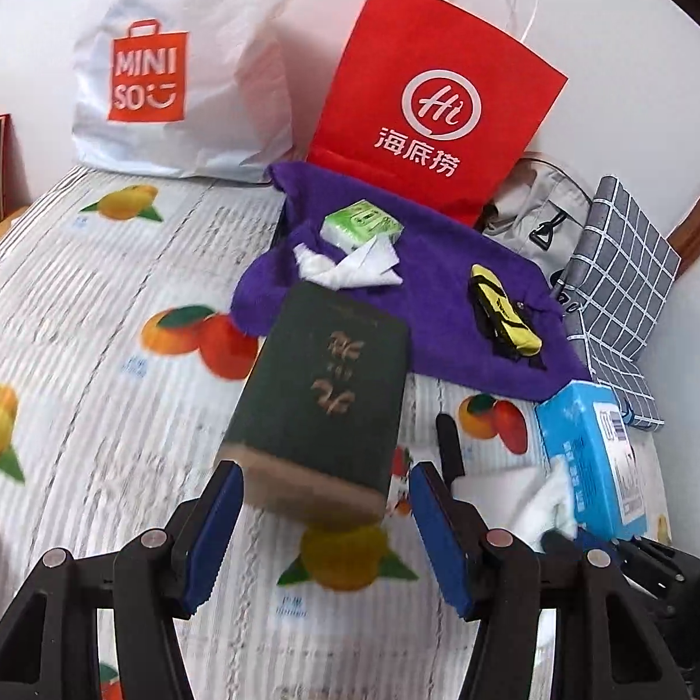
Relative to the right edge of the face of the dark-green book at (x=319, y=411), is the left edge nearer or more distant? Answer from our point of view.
Nearer
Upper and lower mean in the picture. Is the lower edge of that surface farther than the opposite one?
No
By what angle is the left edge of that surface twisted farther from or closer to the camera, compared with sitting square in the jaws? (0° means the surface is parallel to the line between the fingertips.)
16° closer to the camera
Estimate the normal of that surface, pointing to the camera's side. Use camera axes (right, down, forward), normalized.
[0.35, -0.55, -0.76]
